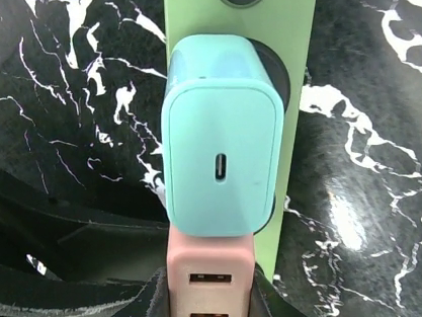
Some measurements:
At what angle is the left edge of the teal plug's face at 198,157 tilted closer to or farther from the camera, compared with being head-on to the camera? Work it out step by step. Normal (right, down, forward): (0.03, 0.33, -0.94)
Result: 0 deg.
